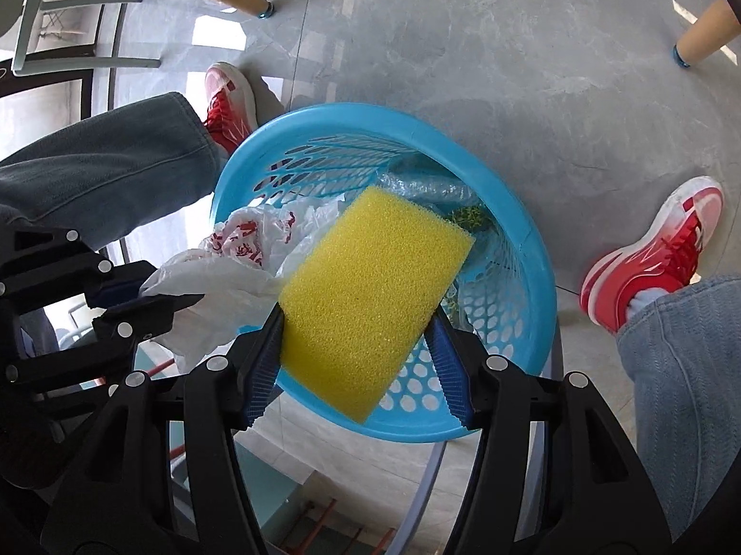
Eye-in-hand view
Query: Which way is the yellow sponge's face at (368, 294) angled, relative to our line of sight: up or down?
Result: Up.
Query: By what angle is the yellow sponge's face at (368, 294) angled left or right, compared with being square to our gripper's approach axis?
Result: 7 degrees left.
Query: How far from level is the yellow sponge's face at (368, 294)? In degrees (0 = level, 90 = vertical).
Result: 52 degrees.
